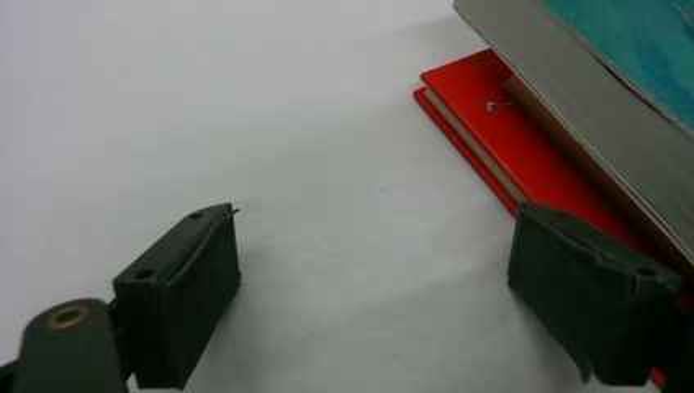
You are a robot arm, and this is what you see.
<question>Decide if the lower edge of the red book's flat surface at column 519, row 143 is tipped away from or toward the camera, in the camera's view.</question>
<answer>toward the camera</answer>
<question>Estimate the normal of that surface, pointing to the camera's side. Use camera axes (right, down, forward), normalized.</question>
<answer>[0.00, -0.47, -0.88]</answer>
